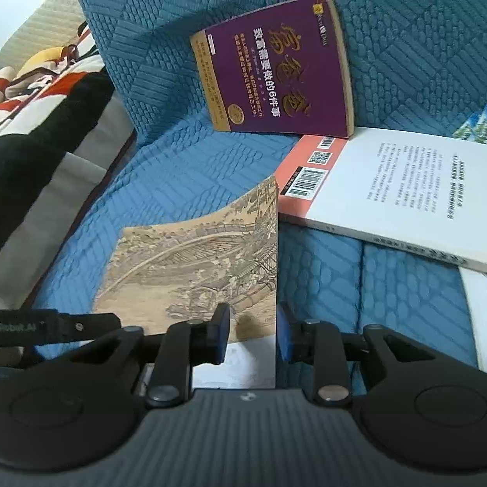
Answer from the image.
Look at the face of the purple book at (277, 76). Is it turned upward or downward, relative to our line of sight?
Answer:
Down
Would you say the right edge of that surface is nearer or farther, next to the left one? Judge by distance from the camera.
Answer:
Nearer
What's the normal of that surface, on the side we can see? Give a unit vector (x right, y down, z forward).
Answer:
(-0.66, 0.56, -0.51)
